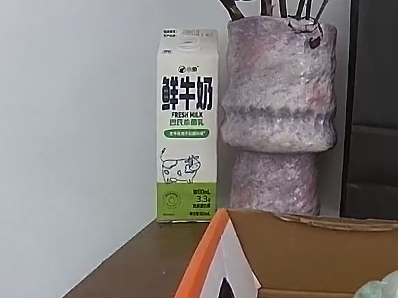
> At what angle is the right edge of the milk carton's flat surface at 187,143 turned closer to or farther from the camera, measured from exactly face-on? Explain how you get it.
Normal (right, down, forward): (0.00, 0.10, -0.99)
Result: closer to the camera by 1 degree
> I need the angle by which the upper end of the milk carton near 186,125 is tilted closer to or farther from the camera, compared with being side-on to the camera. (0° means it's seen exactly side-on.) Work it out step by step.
Ends: upper 189,28; lower 185,222
Axis, lower to upper (right, down, forward): (0.02, -1.00, -0.10)
Result: closer to the camera by 3 degrees
